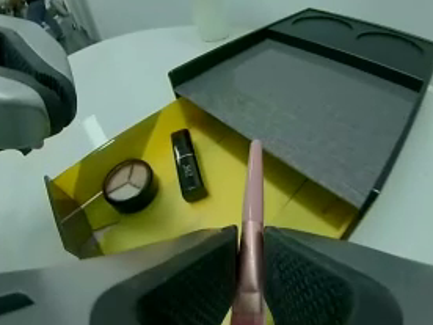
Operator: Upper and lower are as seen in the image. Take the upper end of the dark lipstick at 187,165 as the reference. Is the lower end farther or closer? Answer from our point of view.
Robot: Closer.
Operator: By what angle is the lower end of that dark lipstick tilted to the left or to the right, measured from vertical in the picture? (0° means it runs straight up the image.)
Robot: 14 deg to the right.
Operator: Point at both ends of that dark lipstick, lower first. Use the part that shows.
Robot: 196,201 and 178,130
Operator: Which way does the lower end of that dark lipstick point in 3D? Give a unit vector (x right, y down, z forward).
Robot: [0.27, 0.76, -0.59]
